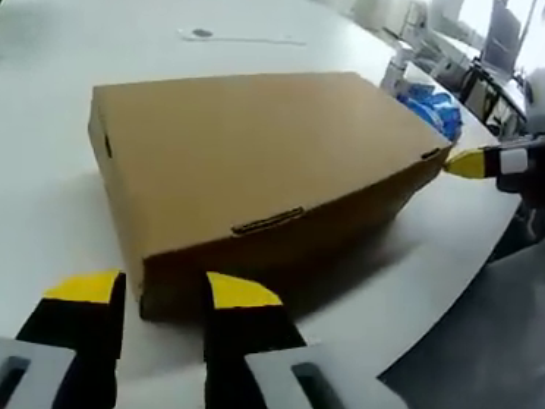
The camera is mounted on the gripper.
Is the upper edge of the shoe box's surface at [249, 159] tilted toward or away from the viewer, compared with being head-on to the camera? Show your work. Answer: Normal (right, down, forward): (0.33, -0.63, -0.71)
Result: away
